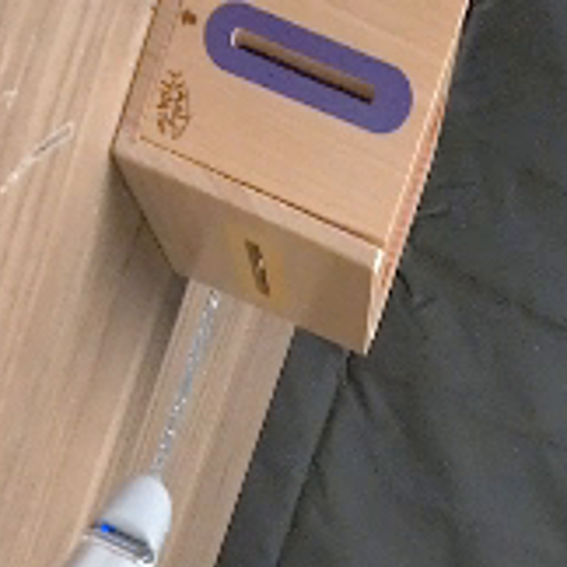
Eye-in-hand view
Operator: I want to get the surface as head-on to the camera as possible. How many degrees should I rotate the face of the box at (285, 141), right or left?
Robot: 0 degrees.
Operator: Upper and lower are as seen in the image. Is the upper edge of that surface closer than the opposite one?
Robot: No.
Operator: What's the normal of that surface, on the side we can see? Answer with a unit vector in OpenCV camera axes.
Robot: (-0.01, -0.33, -0.94)
